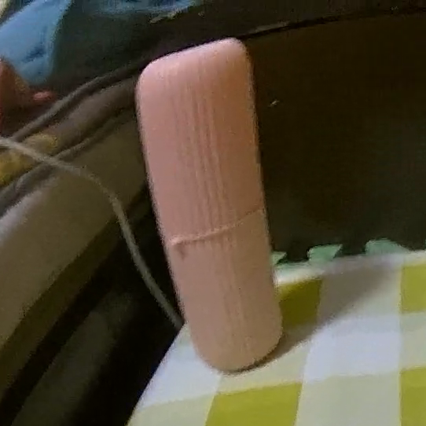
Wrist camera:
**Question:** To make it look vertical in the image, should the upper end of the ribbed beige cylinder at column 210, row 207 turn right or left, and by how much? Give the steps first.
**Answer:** Ends: upper column 193, row 47; lower column 245, row 367
Result: turn it right by 9°

